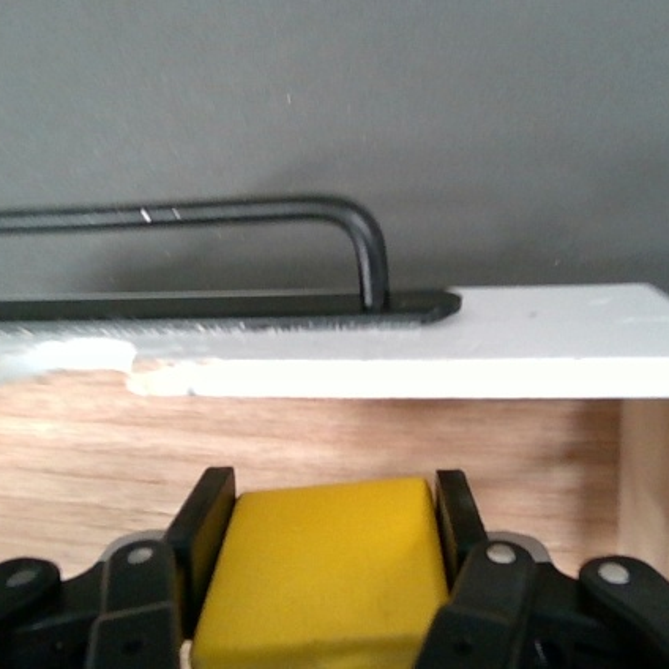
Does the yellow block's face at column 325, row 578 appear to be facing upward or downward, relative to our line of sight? up
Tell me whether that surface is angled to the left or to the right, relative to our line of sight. left
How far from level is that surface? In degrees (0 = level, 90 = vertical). 85 degrees
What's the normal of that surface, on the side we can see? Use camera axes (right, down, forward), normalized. x=-0.09, y=-0.92, z=-0.38
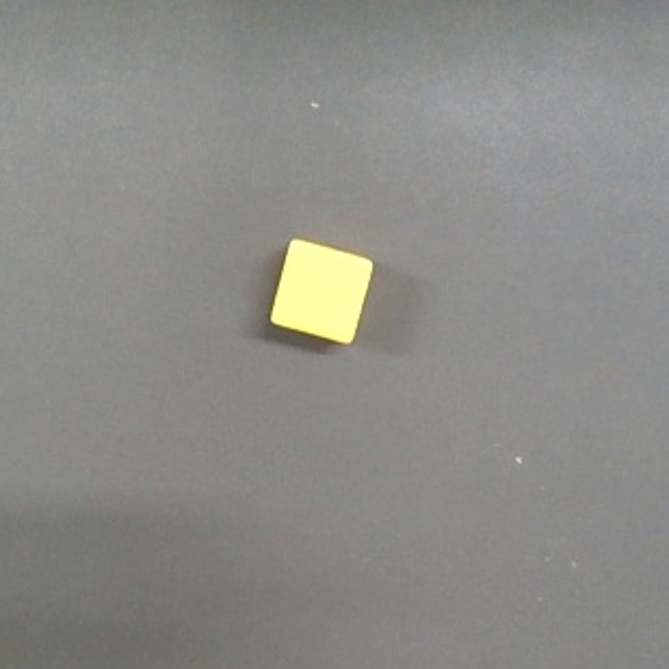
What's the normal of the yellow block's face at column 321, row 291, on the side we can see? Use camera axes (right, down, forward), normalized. x=0.01, y=0.08, z=-1.00
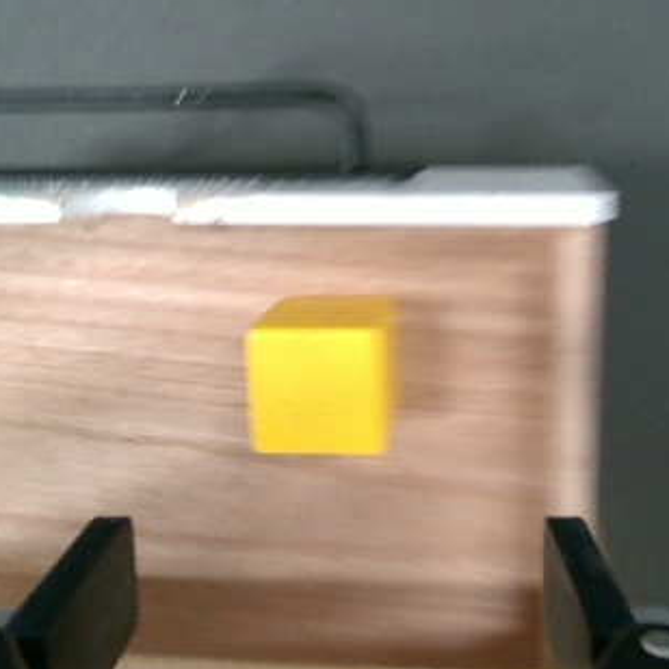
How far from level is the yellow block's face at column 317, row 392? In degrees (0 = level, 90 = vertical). 1 degree
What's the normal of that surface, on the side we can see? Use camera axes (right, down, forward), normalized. x=-0.17, y=0.32, z=-0.93
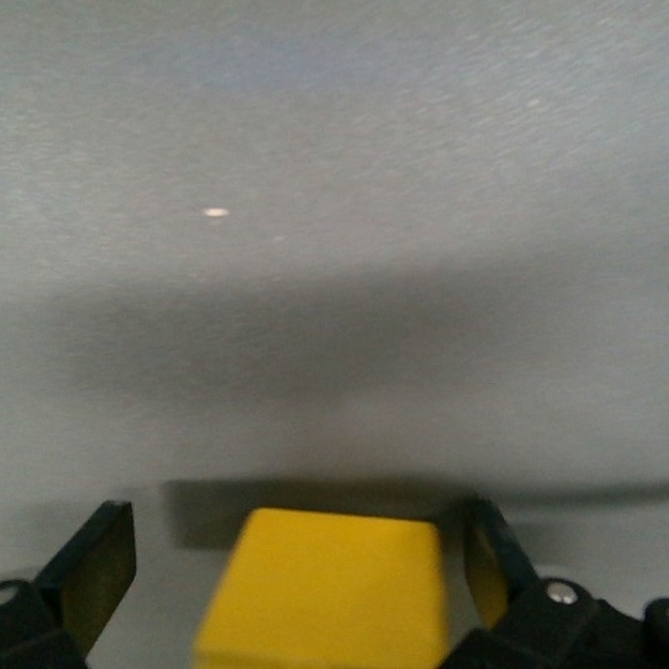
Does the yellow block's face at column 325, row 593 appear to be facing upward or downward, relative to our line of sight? up
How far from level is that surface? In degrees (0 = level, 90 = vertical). 88 degrees
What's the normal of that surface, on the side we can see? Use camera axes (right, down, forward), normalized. x=0.01, y=-0.96, z=-0.27
